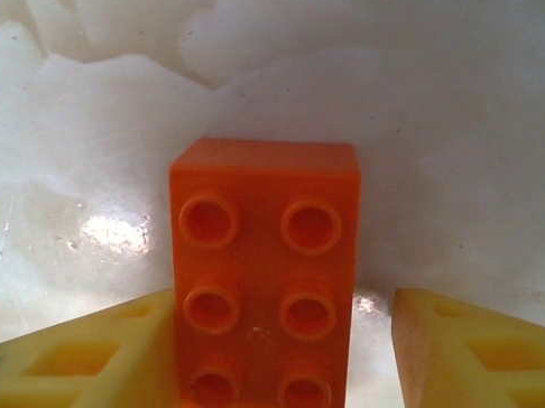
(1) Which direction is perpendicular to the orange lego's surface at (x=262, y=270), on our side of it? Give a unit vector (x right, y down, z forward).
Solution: [-0.09, 0.37, -0.92]
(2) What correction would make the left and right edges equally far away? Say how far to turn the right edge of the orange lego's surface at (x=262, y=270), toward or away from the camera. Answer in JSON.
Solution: {"turn": "away", "degrees": 7}
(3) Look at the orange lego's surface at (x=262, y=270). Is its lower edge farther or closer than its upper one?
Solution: farther
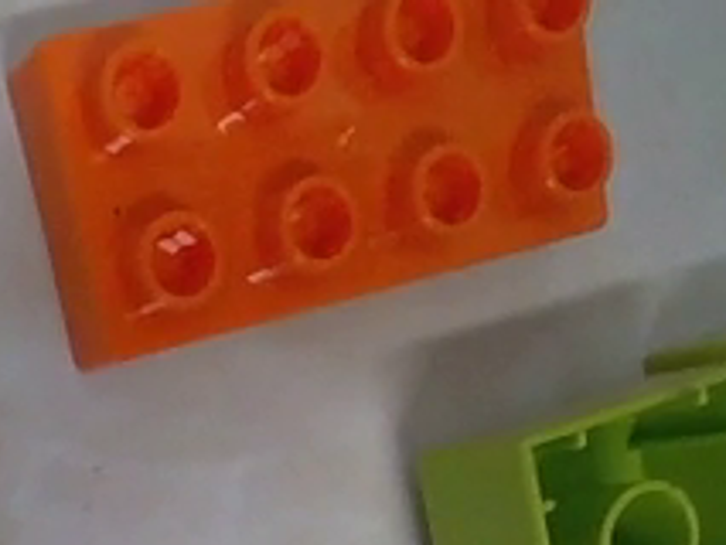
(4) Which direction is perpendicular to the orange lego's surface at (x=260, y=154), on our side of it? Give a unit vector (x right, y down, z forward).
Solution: [0.52, -0.18, -0.84]
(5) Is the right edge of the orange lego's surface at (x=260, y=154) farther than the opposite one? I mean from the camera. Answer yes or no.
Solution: yes
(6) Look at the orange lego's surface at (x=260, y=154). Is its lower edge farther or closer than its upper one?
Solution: closer
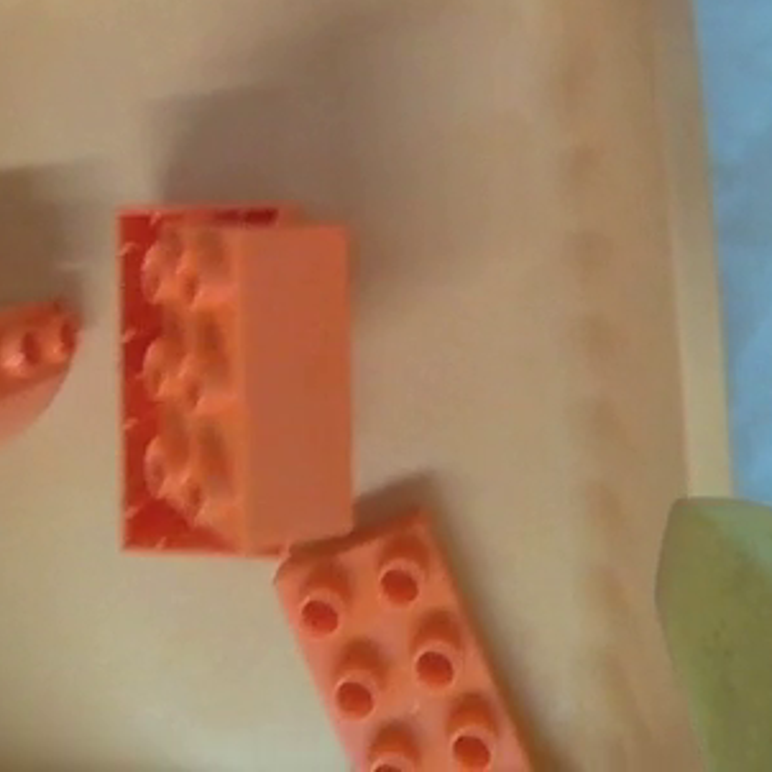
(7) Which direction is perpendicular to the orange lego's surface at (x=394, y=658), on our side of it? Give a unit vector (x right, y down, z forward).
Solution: [-0.10, 0.13, -0.99]
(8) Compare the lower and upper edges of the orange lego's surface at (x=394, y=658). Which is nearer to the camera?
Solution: upper
